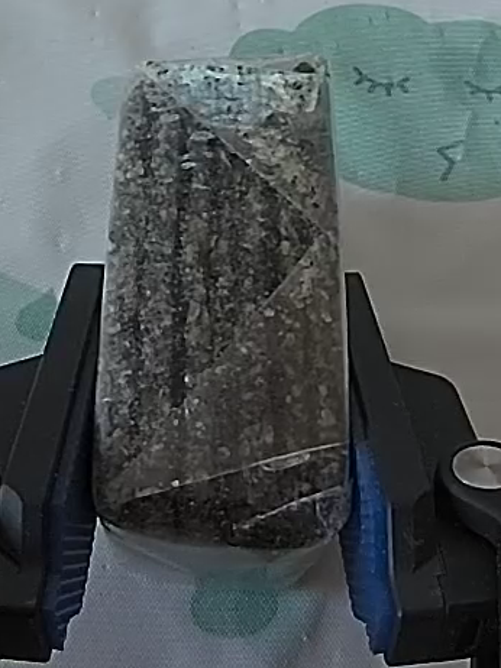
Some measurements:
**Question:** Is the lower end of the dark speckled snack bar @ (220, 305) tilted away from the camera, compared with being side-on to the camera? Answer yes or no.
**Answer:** No

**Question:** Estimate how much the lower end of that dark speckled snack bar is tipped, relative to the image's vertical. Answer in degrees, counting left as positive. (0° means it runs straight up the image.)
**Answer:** 2

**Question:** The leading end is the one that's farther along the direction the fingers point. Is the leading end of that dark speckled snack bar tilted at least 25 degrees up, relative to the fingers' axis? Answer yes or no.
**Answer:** Yes

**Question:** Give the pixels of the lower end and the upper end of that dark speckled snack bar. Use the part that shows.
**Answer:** (212, 550) and (226, 59)

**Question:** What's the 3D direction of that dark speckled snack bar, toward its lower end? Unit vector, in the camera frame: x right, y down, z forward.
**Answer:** (-0.01, 0.93, -0.36)

